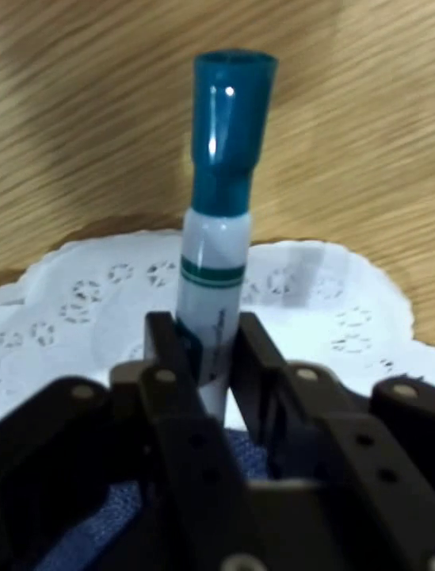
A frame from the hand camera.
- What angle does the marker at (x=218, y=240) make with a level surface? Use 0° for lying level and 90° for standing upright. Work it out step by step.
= Ends: upper (x=238, y=50); lower (x=199, y=418)
Axis, lower to upper (right, down, forward): [0.09, -0.86, -0.50]
Up: [0.06, 0.61, -0.79]
Result: 7°
